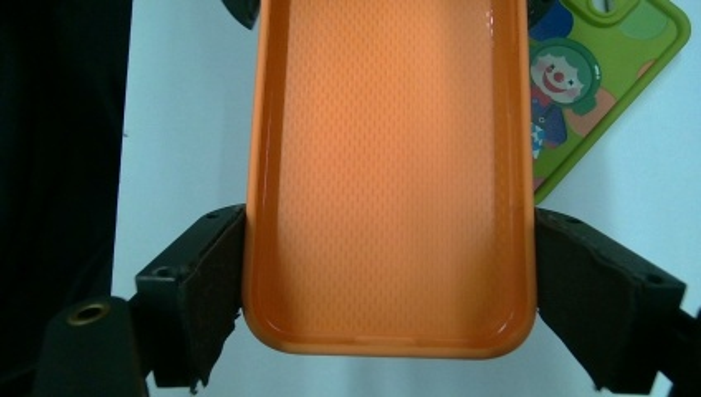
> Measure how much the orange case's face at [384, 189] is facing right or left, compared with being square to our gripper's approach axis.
0°
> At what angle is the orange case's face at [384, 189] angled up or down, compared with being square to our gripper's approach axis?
25° up
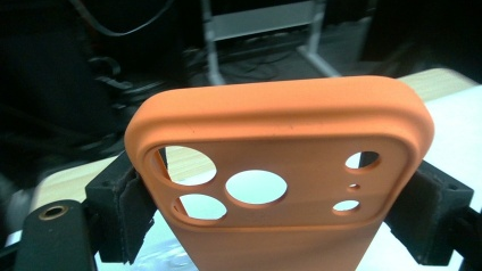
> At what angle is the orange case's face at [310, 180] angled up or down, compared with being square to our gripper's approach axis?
23° down
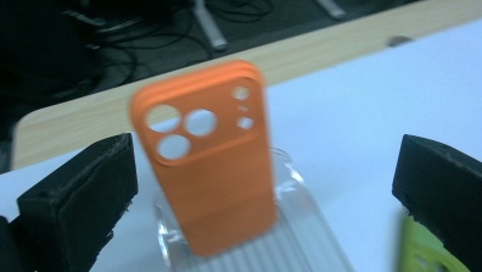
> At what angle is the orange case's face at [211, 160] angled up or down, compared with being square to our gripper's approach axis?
15° down
